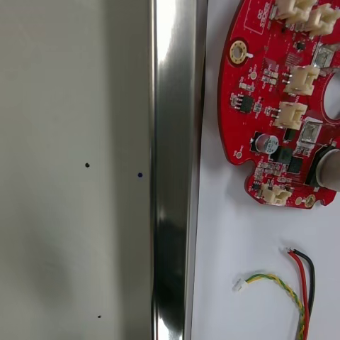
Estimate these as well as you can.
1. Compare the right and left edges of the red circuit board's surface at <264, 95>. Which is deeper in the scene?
the right edge
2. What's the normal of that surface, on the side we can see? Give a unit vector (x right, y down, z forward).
(0.37, 0.22, -0.90)
